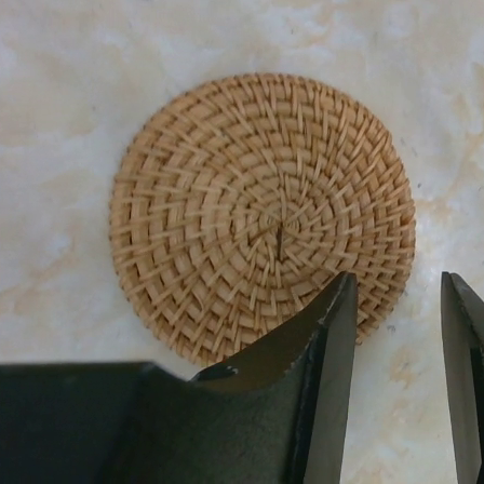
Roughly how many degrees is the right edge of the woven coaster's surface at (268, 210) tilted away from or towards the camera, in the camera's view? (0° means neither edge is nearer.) 3 degrees away
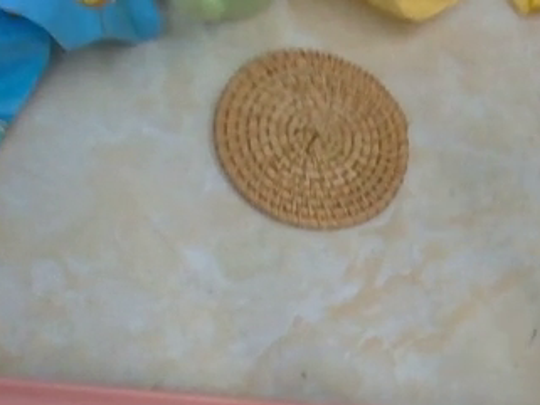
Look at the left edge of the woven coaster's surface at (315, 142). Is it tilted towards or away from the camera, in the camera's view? Towards
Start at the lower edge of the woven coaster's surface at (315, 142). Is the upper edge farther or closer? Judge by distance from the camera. Farther
